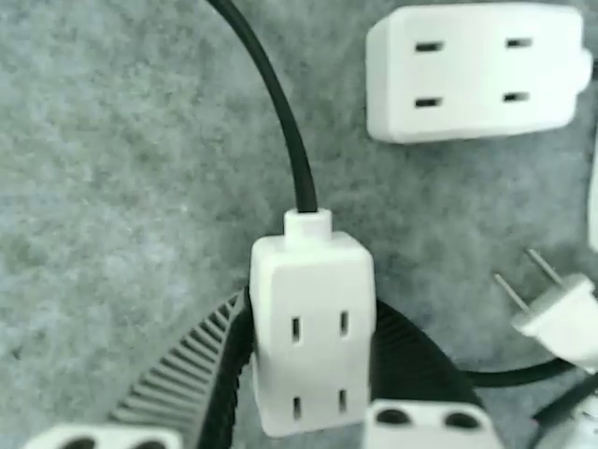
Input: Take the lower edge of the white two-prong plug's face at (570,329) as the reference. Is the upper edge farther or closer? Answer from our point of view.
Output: Closer.
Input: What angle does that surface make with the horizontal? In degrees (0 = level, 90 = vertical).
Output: 8 degrees.
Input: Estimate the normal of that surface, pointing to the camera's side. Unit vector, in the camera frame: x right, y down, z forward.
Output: x=0.05, y=0.12, z=-0.99
